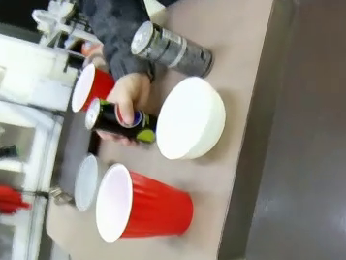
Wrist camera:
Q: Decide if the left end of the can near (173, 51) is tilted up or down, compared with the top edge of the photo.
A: Up.
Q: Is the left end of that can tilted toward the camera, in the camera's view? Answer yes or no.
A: Yes.
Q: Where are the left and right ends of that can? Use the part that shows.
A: (134, 36) and (211, 67)
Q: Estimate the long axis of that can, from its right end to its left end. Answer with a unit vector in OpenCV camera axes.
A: [-0.82, -0.24, -0.51]
